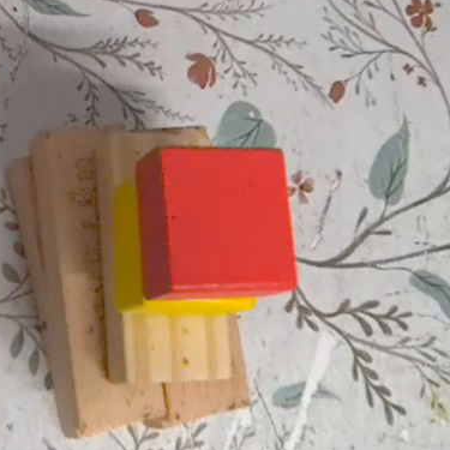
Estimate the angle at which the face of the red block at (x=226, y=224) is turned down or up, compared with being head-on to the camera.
12° up
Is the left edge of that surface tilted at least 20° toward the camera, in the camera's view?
yes
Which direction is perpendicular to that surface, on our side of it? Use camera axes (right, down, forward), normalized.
x=0.48, y=-0.18, z=-0.86
